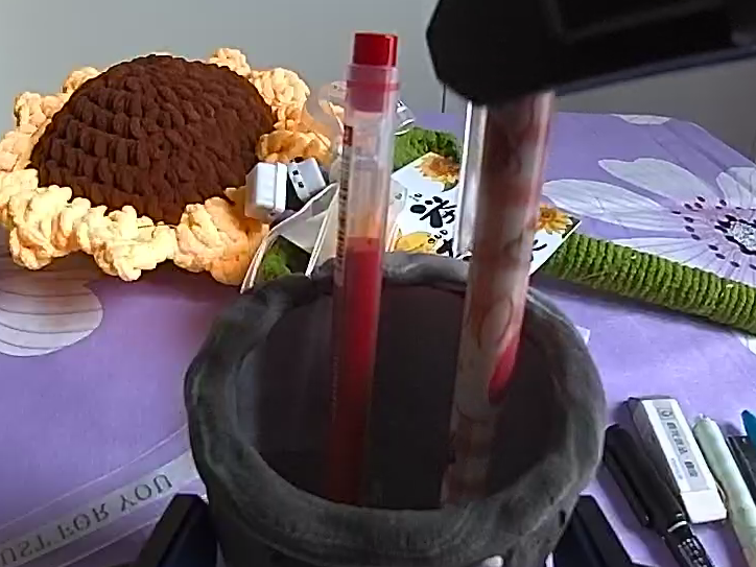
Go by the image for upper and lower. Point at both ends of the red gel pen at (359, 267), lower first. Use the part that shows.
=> (346, 502) and (375, 33)
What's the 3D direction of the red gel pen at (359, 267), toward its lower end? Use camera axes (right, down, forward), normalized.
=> x=-0.06, y=0.99, z=0.16
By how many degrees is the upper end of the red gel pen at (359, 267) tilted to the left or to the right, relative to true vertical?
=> 3 degrees right
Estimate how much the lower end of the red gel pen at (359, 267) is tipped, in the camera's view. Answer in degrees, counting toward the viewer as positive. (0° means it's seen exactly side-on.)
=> -9
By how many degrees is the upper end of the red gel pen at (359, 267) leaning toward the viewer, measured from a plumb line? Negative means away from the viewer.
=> -25
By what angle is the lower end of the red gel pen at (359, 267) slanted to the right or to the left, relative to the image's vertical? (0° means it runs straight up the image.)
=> 3 degrees left
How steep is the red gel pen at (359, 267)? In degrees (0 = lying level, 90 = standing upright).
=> 65 degrees
